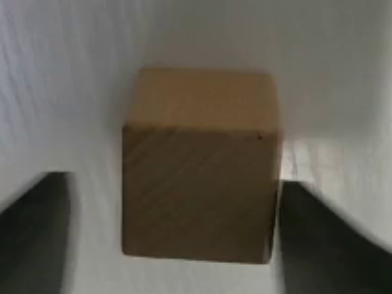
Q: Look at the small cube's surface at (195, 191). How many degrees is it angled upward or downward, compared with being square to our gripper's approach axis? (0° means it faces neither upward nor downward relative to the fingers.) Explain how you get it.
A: Normal (right, down, forward): x=-0.10, y=0.44, z=-0.89
Fingers: x=-0.02, y=-0.80, z=0.60
Result: upward by 27 degrees
